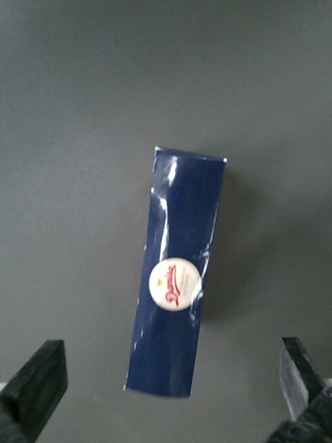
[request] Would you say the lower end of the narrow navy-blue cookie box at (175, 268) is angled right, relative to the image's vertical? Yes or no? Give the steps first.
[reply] Ends: lower (156, 394); upper (193, 152)
Result: no
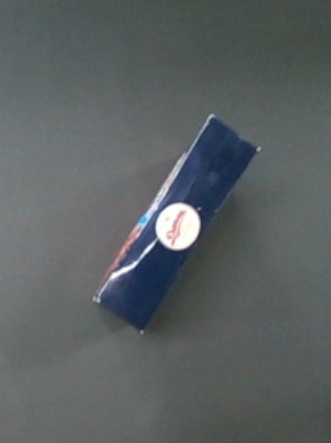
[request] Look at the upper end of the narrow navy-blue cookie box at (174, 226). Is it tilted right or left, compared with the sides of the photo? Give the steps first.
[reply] Ends: upper (235, 129); lower (118, 316)
Result: right
